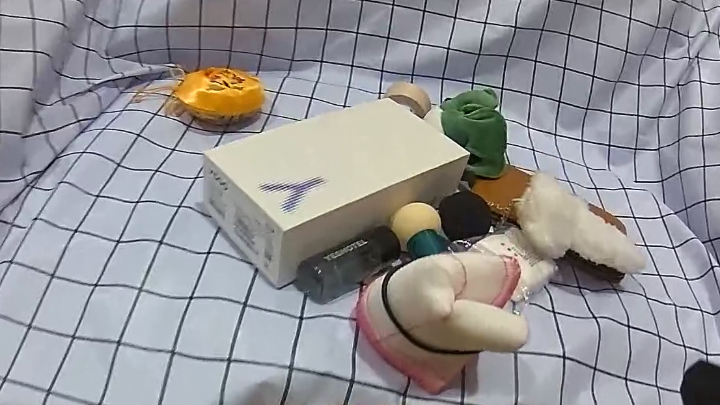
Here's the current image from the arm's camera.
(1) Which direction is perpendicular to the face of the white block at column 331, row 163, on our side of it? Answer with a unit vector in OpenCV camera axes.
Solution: (0.20, -0.75, -0.63)
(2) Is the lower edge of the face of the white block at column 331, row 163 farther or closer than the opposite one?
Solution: closer
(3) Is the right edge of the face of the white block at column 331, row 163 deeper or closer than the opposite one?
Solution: deeper
